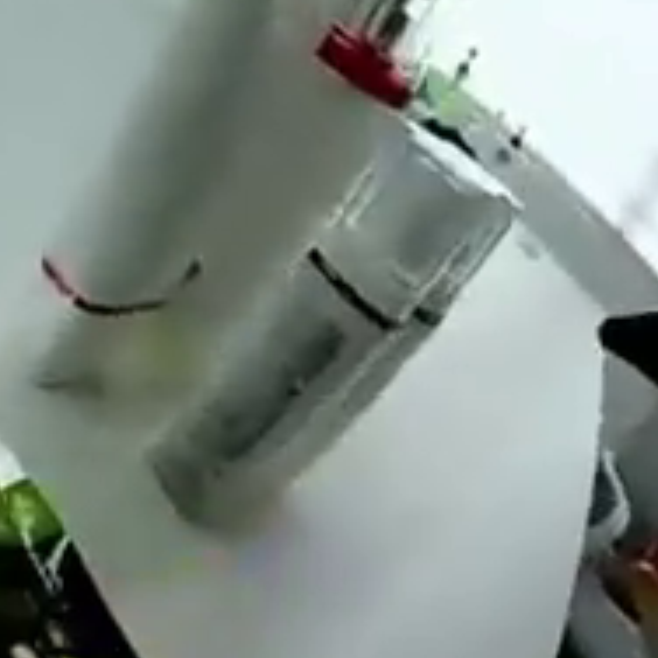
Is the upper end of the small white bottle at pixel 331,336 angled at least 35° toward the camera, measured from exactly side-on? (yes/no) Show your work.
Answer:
Ends: upper 473,159; lower 172,501
Axis, lower to upper (right, down, forward): [0.66, -0.70, -0.27]
Result: no
